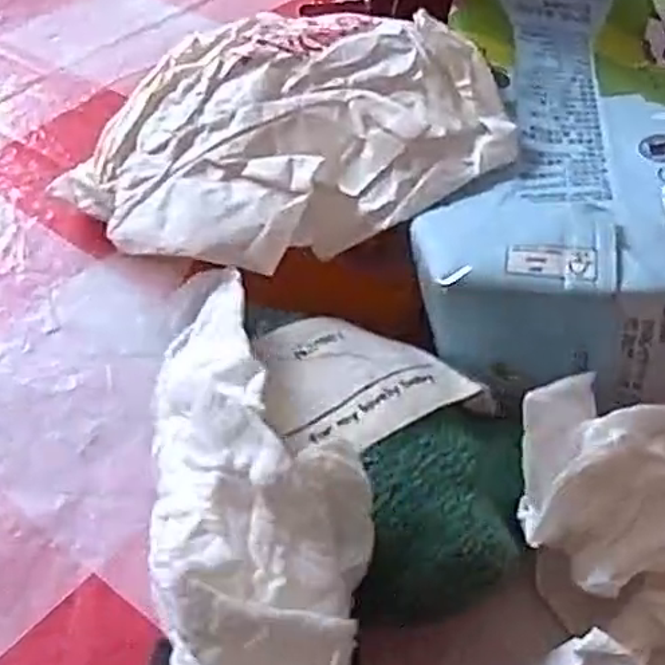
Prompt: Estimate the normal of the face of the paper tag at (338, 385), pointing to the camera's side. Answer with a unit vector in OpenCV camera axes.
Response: [0.05, -0.75, -0.66]

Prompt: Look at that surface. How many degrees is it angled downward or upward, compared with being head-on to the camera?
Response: 45° upward

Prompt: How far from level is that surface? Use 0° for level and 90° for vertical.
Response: 6°

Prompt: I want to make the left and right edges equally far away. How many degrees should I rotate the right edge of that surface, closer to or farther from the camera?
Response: Turn it 5° closer to the camera

